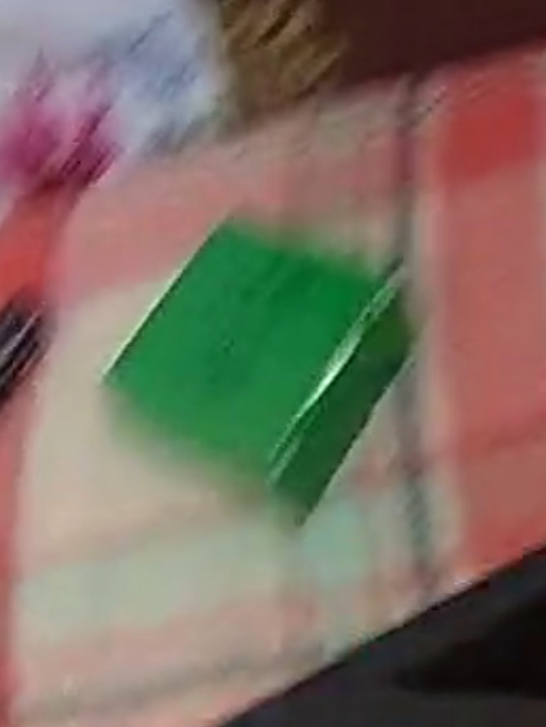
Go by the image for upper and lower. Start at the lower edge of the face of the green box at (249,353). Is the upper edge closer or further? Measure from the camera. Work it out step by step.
Normal (right, down, forward): x=-0.41, y=-0.59, z=-0.69
Result: Further
